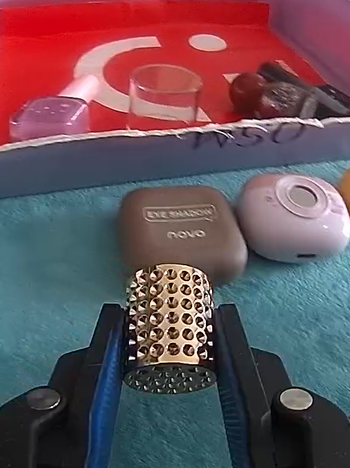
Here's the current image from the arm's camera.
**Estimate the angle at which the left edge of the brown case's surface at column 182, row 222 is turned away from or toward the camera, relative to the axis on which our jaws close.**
6 deg toward the camera

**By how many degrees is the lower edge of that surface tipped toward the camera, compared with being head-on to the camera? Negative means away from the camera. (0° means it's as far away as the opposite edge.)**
43

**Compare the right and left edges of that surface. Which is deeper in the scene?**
The right edge

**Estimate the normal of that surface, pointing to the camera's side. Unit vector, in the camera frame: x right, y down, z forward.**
(0.13, -0.65, -0.75)

